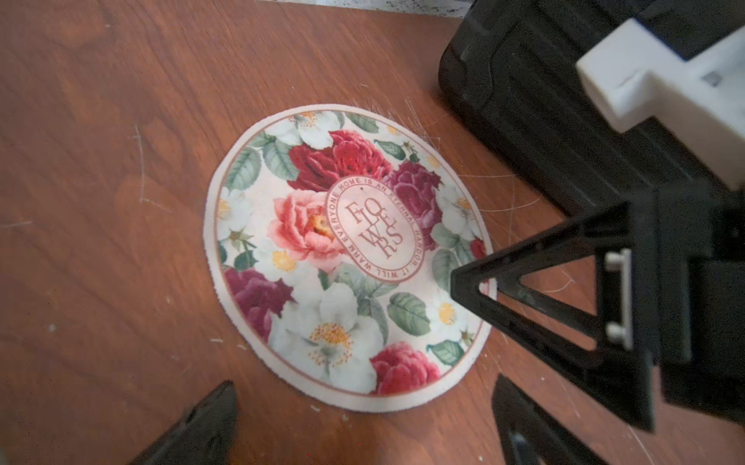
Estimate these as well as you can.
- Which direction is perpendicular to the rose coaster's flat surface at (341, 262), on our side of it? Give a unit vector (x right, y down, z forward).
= x=0.41, y=-0.43, z=-0.81
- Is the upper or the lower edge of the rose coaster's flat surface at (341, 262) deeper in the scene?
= upper
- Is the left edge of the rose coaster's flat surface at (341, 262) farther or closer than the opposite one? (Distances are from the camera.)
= closer
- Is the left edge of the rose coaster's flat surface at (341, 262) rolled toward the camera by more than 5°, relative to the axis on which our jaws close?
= yep
